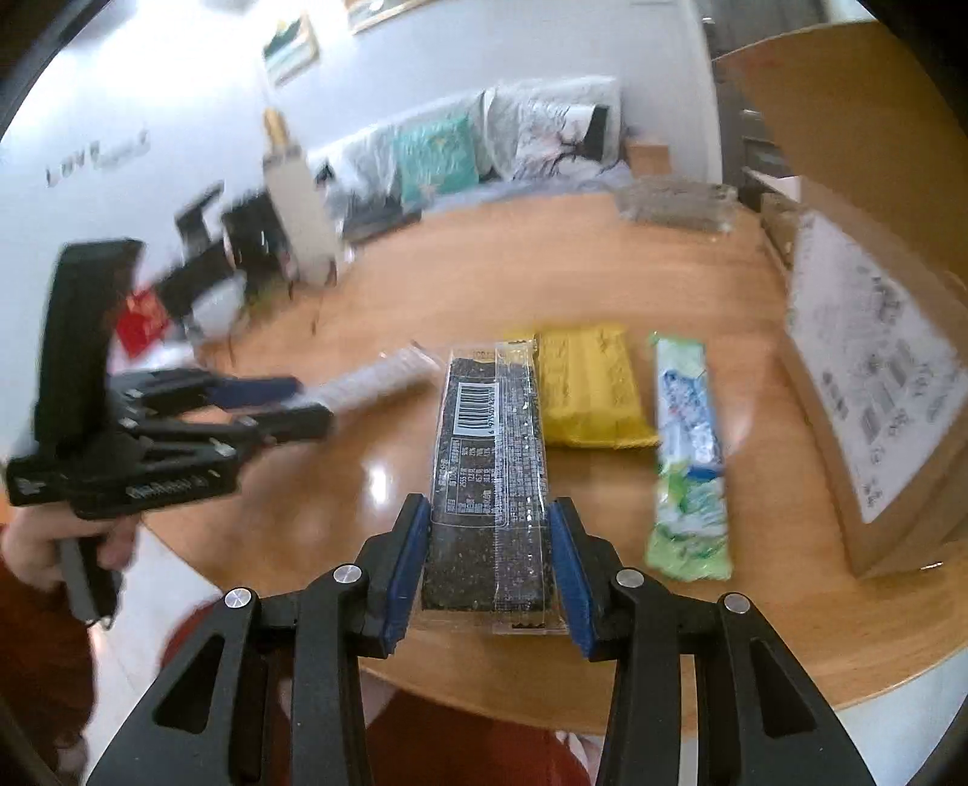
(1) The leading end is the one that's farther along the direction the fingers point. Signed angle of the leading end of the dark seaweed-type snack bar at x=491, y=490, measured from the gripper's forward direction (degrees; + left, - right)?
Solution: 0
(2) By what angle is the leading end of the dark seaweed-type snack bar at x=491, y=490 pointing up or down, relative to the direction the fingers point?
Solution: up by 32°
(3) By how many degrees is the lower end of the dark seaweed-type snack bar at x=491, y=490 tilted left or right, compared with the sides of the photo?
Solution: right by 1°
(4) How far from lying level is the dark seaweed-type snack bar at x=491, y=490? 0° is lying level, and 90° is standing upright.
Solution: 4°
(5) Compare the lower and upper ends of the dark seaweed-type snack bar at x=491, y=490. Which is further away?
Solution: upper
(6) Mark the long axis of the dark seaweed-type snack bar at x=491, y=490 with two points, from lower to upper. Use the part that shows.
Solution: x=493, y=637 and x=488, y=341
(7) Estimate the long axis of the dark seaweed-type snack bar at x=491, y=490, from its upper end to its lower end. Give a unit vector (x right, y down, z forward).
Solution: (0.00, 0.70, -0.72)
